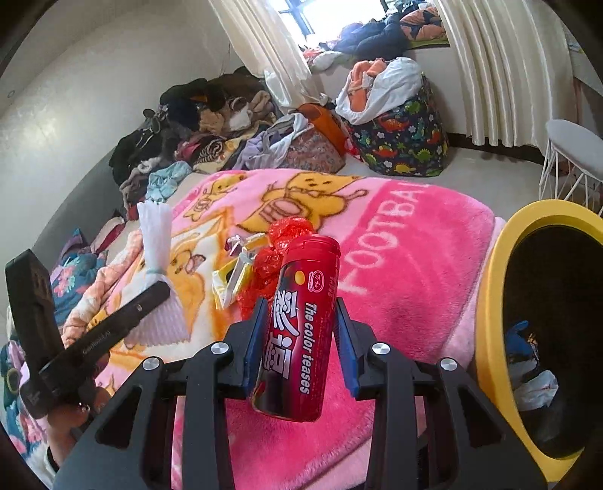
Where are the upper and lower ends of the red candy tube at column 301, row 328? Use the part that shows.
column 316, row 234 and column 284, row 420
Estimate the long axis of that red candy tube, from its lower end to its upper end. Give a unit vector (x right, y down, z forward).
(0.16, -0.88, 0.46)
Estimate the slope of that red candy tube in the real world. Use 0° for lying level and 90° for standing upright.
15°
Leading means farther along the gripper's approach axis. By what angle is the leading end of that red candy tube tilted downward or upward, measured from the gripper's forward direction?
Up by 48°
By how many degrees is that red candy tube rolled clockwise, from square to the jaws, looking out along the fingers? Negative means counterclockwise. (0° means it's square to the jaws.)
12
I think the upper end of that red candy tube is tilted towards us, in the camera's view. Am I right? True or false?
False
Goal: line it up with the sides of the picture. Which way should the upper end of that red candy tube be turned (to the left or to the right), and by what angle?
Turn it left by 10°
